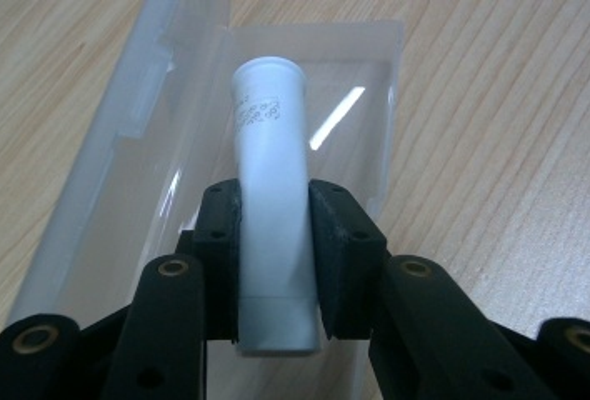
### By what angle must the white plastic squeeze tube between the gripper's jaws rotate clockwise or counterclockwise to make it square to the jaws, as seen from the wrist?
0 degrees

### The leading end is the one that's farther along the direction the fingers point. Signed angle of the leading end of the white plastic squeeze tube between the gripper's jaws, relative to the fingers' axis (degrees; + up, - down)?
54

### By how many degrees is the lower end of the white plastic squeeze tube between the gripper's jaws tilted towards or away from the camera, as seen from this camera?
Towards the camera by 21 degrees

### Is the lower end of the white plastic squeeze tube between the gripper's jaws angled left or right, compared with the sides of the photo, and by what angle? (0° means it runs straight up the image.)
Right by 2 degrees

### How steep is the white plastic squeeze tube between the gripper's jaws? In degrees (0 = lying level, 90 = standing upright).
4 degrees

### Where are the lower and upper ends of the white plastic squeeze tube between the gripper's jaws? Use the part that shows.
(278, 354) and (267, 57)

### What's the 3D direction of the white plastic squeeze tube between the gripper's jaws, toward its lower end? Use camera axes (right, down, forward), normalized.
x=0.05, y=0.95, z=-0.32

